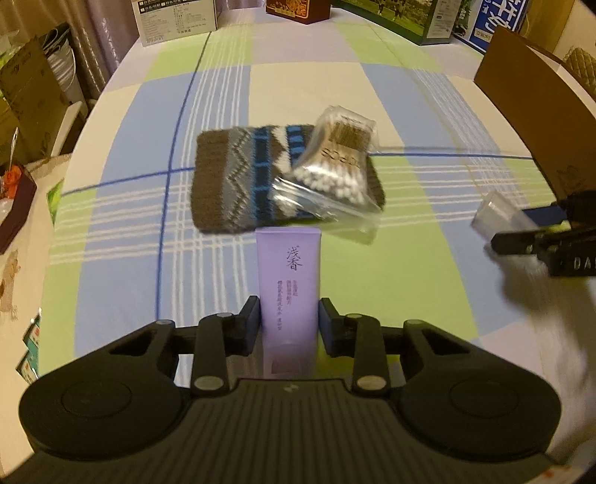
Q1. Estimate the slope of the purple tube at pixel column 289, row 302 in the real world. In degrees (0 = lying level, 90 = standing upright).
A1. 28 degrees.

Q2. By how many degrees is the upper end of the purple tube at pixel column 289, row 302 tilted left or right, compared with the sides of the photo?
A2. 0 degrees.

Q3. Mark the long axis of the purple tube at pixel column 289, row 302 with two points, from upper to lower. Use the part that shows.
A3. column 289, row 226 and column 289, row 378

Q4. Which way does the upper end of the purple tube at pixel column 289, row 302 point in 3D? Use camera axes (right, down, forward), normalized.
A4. [0.00, -1.00, -0.04]

